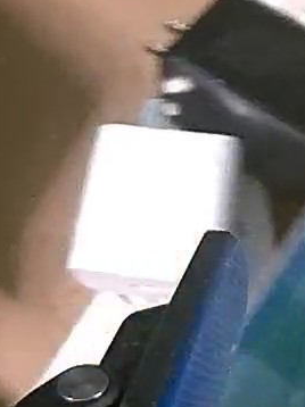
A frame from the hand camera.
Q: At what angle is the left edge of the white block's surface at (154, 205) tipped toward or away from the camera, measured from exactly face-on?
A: 11 deg away from the camera
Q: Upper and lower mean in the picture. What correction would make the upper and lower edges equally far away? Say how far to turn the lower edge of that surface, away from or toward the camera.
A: turn it 22 deg away from the camera
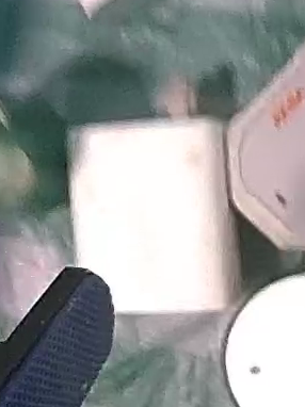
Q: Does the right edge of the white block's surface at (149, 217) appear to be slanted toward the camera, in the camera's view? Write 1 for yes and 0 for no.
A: 1
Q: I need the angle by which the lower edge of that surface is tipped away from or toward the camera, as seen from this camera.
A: 4 deg away from the camera
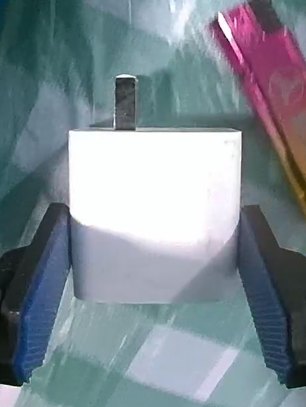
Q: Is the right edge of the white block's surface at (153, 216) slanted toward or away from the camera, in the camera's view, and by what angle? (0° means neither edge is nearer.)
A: 2 deg away from the camera
